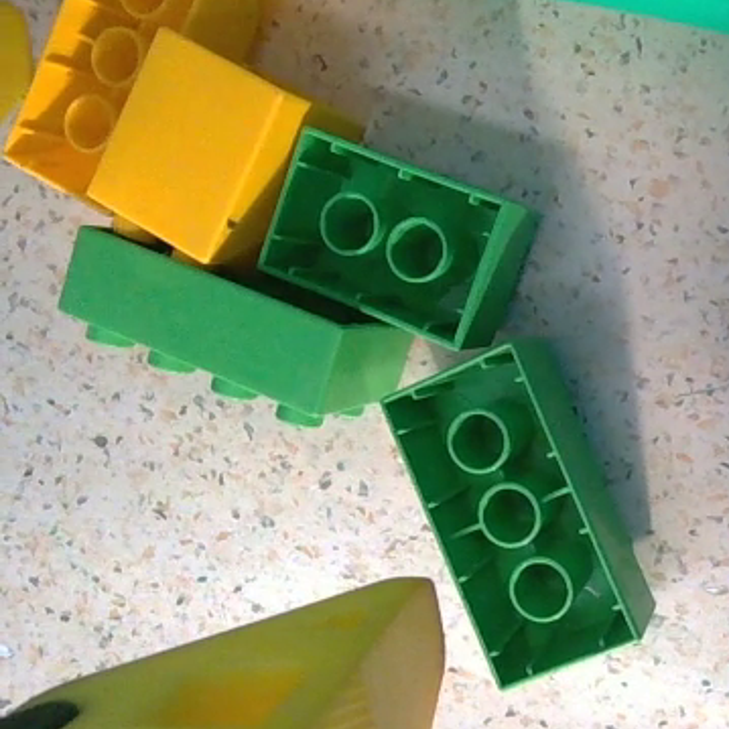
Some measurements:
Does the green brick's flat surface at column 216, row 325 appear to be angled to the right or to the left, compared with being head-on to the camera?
To the left.
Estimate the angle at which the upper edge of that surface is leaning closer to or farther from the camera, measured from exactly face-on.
2 deg closer to the camera.
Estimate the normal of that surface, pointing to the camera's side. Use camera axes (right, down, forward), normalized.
[-0.50, 0.07, -0.86]
